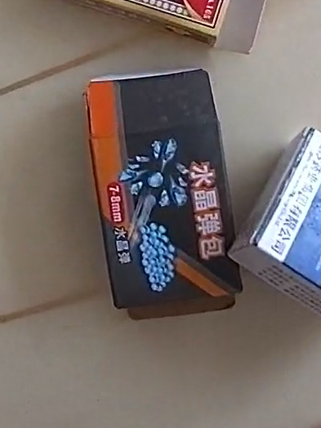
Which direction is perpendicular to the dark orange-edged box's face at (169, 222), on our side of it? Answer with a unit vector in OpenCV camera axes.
x=0.01, y=0.14, z=-0.99
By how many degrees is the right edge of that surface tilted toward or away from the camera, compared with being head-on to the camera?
2 degrees away
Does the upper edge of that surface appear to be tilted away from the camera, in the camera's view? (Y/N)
N
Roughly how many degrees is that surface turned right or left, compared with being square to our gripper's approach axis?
0 degrees
